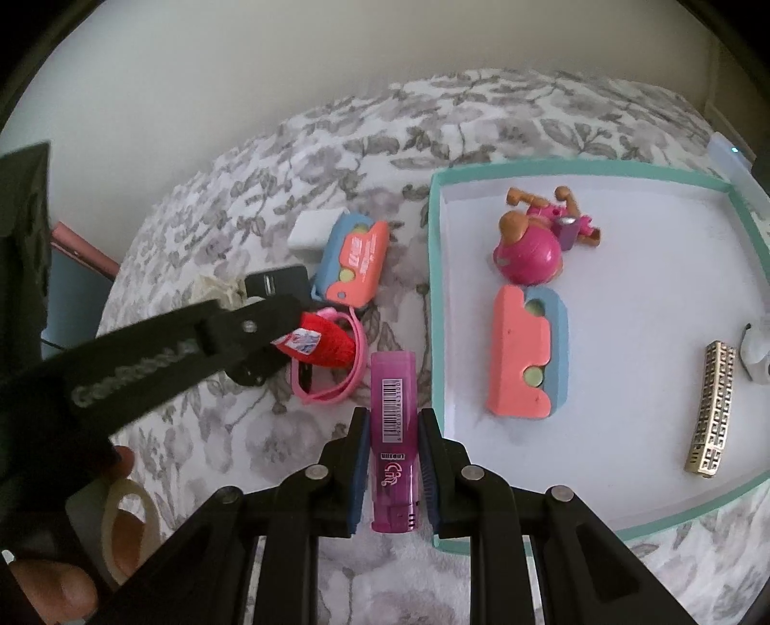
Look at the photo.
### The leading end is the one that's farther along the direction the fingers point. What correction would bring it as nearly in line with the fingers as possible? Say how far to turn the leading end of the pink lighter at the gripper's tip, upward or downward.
Turn it downward by 61°.

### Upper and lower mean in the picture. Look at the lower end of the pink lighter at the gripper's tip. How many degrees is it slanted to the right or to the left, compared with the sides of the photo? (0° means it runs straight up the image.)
To the right by 1°.

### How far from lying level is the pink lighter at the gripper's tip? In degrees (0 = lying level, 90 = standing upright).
5°.

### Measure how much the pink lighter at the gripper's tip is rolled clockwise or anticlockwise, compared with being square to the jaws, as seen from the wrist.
Anticlockwise by 1°.

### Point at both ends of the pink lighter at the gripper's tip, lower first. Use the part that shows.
<395, 532> and <392, 351>

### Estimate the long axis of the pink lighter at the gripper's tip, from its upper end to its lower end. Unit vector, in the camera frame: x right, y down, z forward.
x=0.01, y=0.94, z=-0.33

